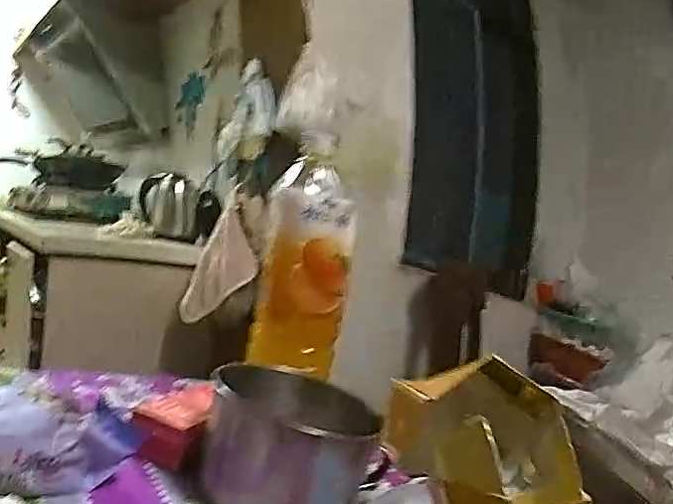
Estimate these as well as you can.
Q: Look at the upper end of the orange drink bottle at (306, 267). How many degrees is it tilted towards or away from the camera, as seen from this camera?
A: towards by 5 degrees
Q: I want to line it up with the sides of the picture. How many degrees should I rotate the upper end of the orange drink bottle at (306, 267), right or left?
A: turn it left by 8 degrees
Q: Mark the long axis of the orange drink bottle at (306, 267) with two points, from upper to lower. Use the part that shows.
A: (317, 160) and (288, 374)
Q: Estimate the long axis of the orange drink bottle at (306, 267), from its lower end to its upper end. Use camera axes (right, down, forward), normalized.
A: [0.19, -0.98, -0.04]
